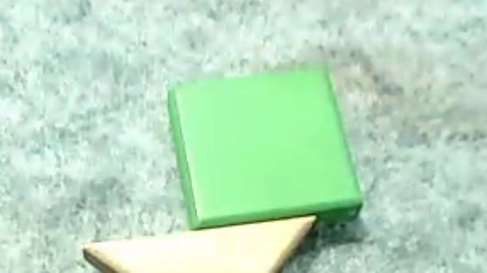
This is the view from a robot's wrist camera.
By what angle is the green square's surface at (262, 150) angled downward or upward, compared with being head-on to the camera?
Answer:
33° up
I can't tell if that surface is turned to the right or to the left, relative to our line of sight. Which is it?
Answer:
Right
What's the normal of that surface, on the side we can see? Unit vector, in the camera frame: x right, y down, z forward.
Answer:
[0.10, -0.55, -0.83]
